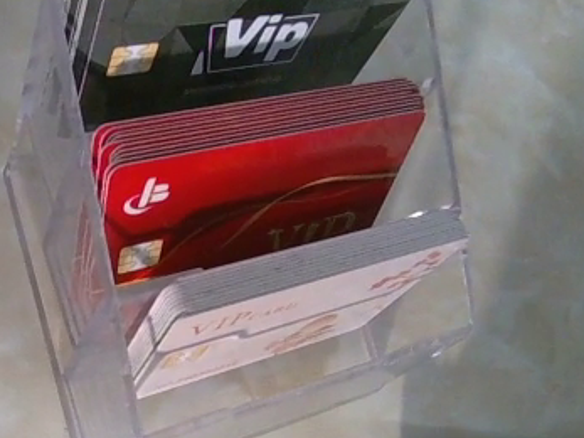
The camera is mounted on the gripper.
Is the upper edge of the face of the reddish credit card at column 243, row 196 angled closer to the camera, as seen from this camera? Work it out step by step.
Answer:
Normal (right, down, forward): [0.57, 0.61, -0.55]
Result: Yes.
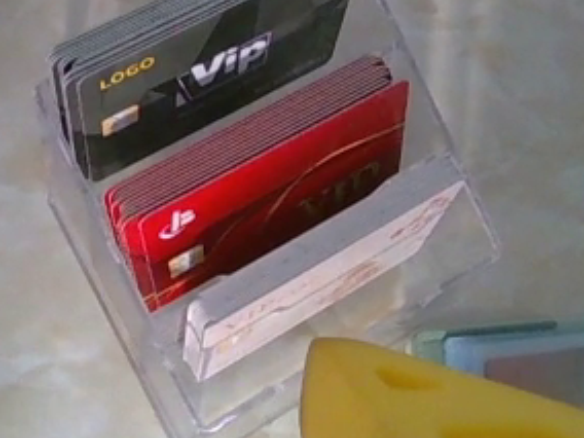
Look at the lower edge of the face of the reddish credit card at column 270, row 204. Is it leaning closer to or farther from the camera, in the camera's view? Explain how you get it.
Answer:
Normal (right, down, forward): [0.59, 0.64, -0.49]
Result: Farther.
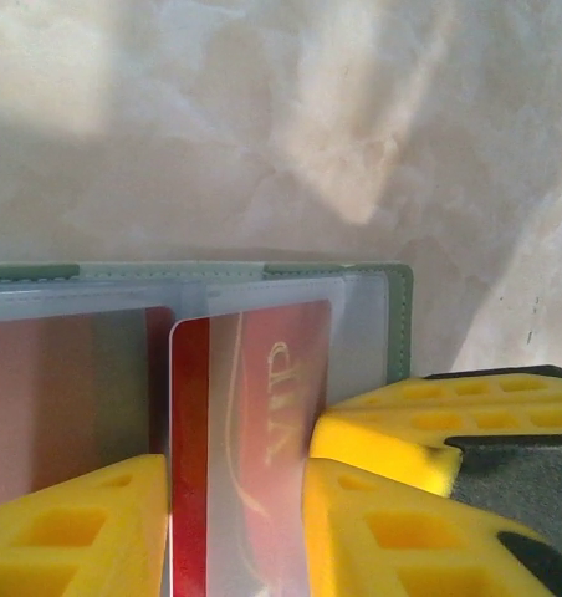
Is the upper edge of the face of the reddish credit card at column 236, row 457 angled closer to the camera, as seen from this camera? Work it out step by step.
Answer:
Normal (right, down, forward): [0.73, 0.11, -0.67]
Result: Yes.
